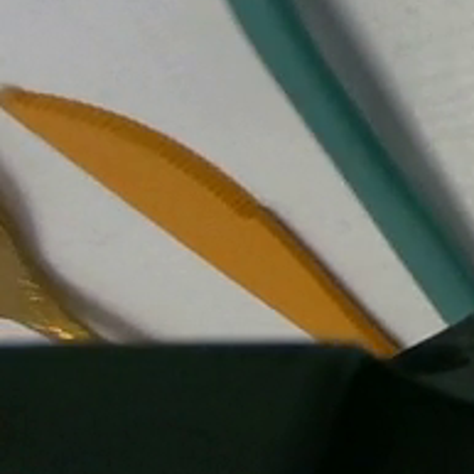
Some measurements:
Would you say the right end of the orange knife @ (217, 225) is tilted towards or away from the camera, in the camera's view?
Away.
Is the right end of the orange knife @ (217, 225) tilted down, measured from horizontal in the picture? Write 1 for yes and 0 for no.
1
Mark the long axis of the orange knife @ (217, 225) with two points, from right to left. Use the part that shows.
(391, 355) and (19, 76)
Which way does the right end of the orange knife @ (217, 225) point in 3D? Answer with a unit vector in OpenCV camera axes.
x=0.74, y=0.64, z=0.20
